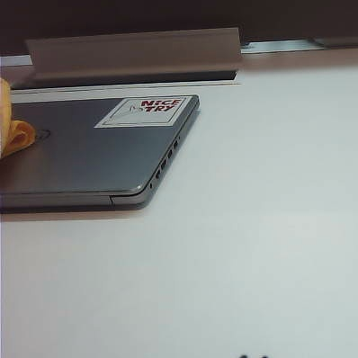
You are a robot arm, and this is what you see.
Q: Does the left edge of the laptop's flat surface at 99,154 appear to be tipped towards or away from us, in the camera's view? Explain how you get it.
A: Normal (right, down, forward): (-0.21, -0.85, -0.49)
Result: Away.
